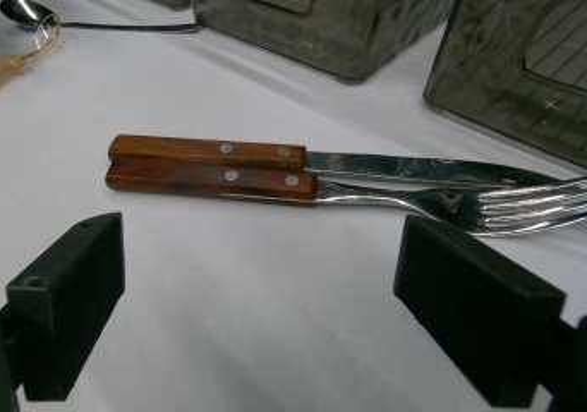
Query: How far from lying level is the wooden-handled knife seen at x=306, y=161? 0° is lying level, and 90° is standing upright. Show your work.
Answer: Ends: right x=555, y=181; left x=109, y=144
Axis, left to right (right, down, forward): x=0.99, y=0.11, z=0.01
Up: x=0.01, y=-0.64, z=-0.77
Result: 3°.
